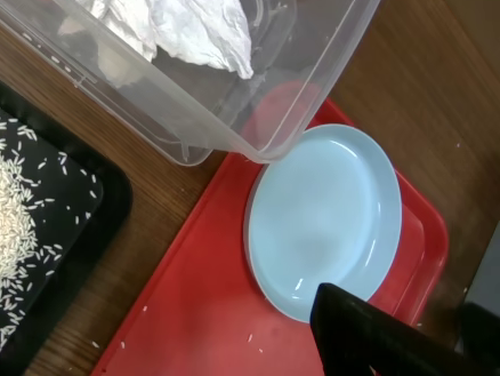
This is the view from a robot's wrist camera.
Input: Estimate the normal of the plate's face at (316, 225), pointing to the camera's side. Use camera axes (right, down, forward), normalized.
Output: x=0.58, y=0.10, z=-0.81
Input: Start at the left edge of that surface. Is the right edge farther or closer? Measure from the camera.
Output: farther
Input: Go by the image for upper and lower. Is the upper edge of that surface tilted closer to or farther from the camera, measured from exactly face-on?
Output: closer
